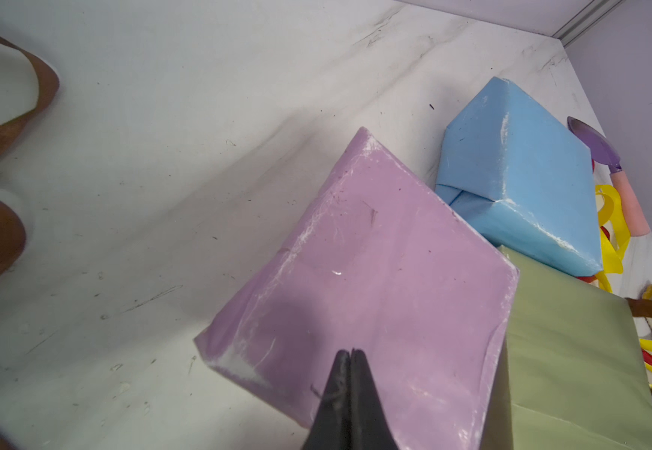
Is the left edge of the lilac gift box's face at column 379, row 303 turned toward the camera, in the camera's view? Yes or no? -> yes
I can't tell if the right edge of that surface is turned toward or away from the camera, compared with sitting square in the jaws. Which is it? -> away from the camera
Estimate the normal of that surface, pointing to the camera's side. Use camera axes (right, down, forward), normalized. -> x=0.30, y=-0.26, z=-0.92
